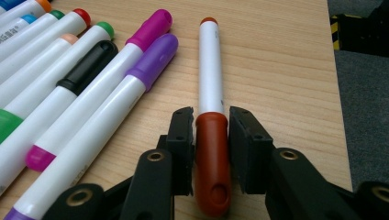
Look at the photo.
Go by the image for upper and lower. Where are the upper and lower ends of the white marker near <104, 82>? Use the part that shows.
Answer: <166, 10> and <30, 168>
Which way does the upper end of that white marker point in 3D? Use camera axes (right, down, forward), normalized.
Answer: x=0.41, y=-0.78, z=0.46
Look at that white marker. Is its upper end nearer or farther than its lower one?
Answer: Farther
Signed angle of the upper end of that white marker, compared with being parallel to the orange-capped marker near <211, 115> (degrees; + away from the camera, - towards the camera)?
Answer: -14
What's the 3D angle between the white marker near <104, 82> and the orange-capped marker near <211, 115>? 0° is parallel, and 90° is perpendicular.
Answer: 23 deg
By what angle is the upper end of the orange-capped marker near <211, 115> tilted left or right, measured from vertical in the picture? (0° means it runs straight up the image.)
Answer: 1 deg left
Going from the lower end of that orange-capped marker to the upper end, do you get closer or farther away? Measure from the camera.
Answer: Farther away
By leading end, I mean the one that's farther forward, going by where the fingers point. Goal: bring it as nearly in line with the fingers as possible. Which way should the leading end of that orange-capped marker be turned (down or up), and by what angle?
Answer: Turn it 40 deg down
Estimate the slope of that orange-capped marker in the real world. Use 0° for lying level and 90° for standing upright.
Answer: 0 deg
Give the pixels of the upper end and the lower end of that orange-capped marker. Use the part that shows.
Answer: <209, 17> and <212, 216>
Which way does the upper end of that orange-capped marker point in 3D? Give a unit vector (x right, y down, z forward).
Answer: x=0.03, y=-0.85, z=0.53
